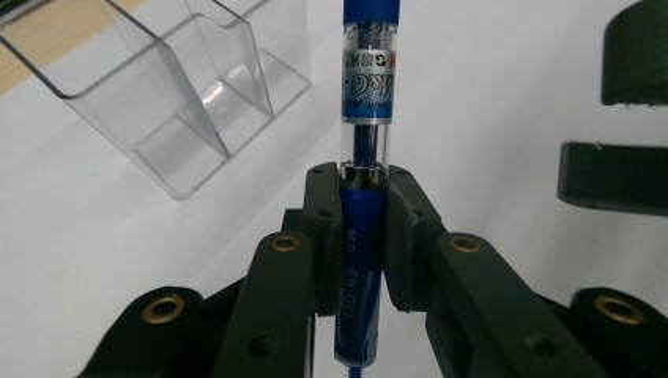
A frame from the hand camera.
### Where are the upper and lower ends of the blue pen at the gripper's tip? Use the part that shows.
x=371, y=0 and x=357, y=377

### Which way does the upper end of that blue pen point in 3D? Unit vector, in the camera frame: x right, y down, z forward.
[0.03, -0.99, -0.13]

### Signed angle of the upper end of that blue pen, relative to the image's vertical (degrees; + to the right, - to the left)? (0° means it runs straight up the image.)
2

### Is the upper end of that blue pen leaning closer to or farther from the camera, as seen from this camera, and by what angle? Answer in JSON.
{"direction": "closer", "degrees": 10}

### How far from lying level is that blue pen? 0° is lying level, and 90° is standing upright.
32°

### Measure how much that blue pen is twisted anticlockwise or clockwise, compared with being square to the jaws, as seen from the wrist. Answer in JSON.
{"direction": "clockwise", "degrees": 1}

